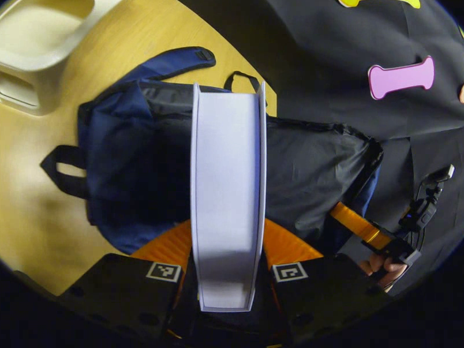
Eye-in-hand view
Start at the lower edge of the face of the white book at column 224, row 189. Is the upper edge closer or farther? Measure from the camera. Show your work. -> Normal (right, down, forward): (0.05, 0.09, -0.99)
Result: Closer
